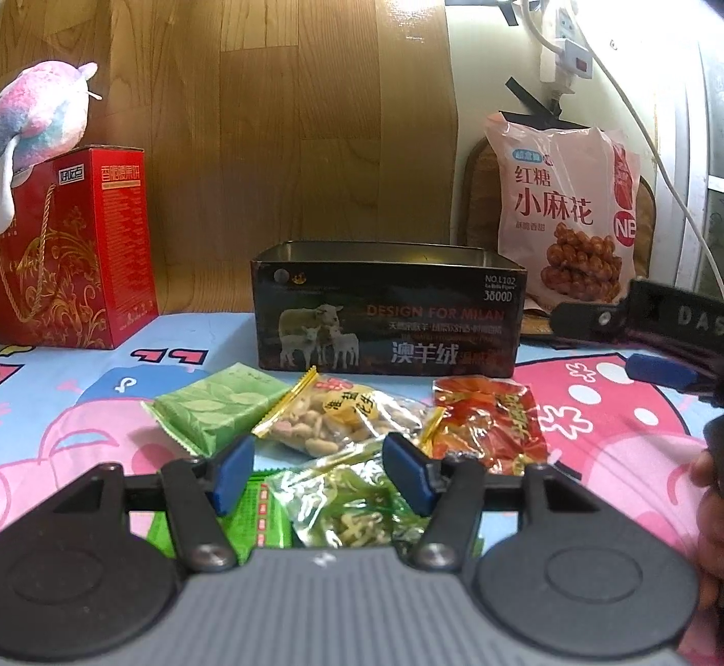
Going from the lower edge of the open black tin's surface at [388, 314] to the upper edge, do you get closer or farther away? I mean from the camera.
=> closer
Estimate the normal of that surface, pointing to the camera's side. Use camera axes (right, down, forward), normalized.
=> x=-0.02, y=0.35, z=-0.94
